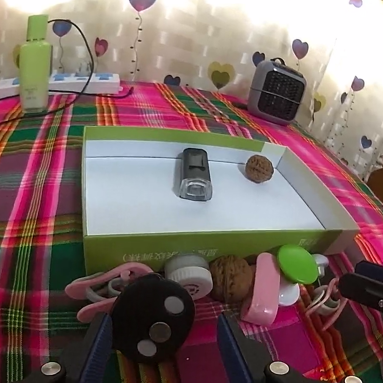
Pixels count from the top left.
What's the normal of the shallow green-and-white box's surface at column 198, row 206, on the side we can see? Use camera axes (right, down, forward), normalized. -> (0.25, -0.78, -0.57)
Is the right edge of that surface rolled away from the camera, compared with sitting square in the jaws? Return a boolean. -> true
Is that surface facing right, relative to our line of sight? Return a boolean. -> true
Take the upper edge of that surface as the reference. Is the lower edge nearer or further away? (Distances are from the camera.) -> nearer
